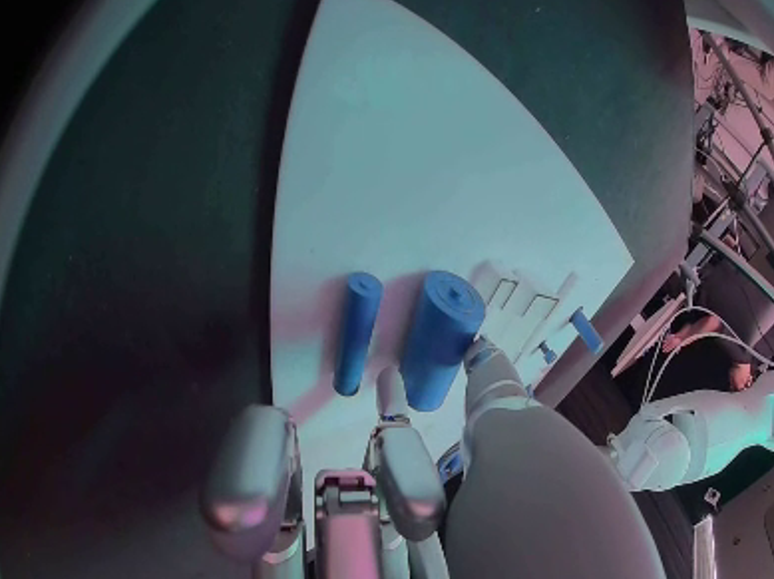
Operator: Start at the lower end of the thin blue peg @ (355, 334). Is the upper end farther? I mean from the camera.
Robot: No
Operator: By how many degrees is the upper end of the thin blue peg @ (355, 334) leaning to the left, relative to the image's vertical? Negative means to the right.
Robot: -11
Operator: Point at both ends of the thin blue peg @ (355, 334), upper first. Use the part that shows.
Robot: (367, 273) and (344, 395)
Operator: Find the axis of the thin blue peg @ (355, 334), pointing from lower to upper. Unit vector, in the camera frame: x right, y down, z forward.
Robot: (0.27, -0.82, -0.50)
